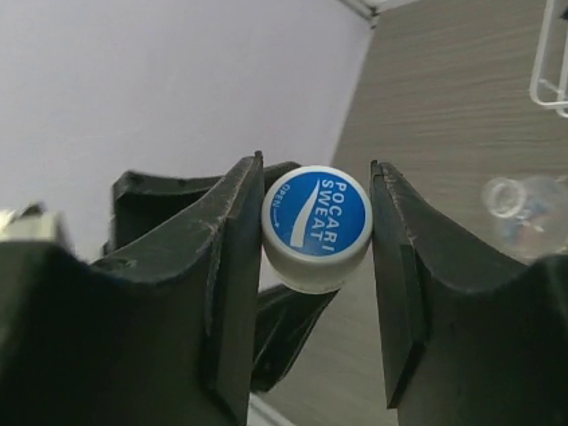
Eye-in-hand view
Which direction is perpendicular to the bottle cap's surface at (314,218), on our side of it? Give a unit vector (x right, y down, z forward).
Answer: [0.09, -0.48, -0.88]
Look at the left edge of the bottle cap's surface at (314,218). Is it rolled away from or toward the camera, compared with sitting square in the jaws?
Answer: toward
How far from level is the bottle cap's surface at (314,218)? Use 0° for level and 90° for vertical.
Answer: 57 degrees
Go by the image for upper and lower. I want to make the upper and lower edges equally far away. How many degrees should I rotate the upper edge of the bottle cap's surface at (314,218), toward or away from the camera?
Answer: turn it 28 degrees toward the camera
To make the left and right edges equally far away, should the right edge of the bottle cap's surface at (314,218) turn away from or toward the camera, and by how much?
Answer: turn it 9 degrees toward the camera
